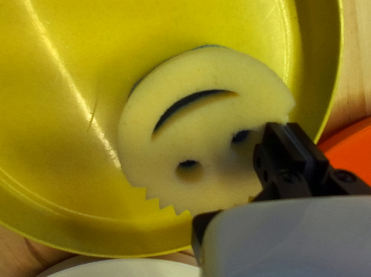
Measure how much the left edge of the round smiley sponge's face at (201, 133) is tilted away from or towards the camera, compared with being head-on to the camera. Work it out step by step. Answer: Normal (right, down, forward): [0.10, 0.44, -0.89]
Result: towards by 9°
